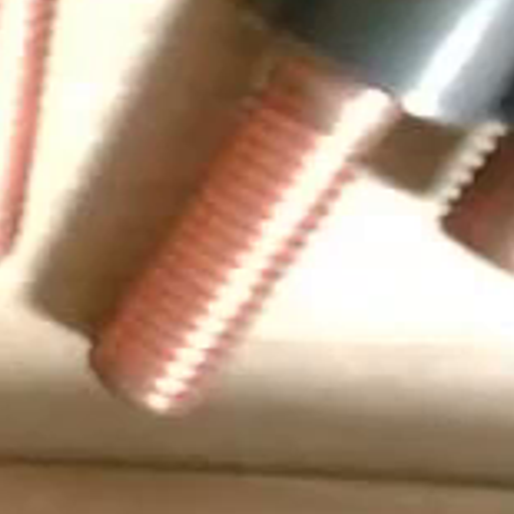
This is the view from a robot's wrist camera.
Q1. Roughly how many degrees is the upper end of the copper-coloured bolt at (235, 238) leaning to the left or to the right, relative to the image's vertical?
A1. 35 degrees right

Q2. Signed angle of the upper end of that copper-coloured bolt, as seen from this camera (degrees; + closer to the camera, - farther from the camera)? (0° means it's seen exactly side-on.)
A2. 17

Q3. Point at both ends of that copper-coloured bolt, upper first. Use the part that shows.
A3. (348, 74) and (125, 398)

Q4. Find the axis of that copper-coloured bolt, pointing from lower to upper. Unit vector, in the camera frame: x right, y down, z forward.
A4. [0.52, -0.80, -0.29]

